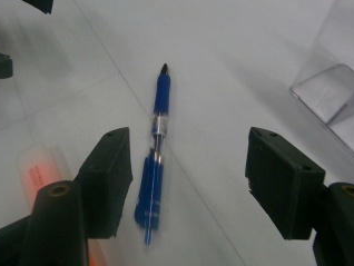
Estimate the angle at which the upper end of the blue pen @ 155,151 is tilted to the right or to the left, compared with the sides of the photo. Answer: 7° to the right.
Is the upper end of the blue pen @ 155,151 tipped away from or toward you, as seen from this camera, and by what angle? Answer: 27° away from me.
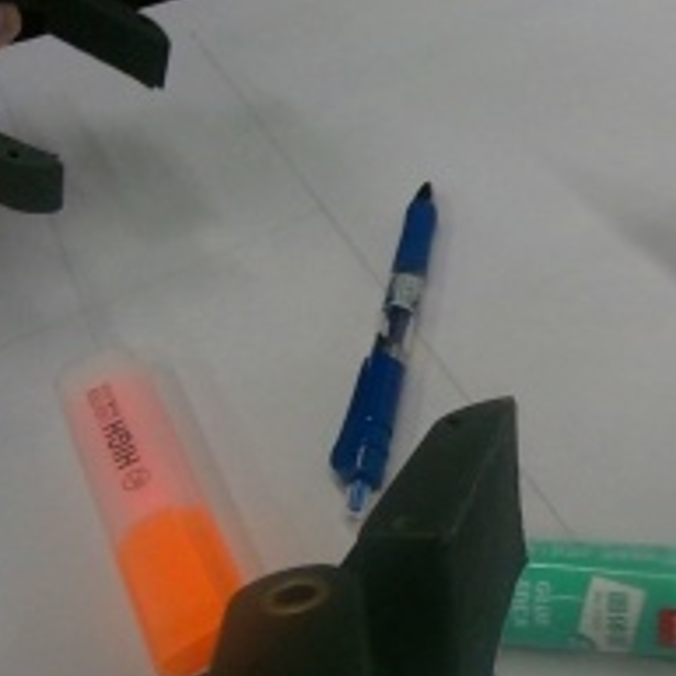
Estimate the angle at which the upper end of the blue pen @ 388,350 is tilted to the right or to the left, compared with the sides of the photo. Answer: 14° to the right.
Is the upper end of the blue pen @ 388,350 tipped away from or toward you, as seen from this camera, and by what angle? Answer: 43° away from me.
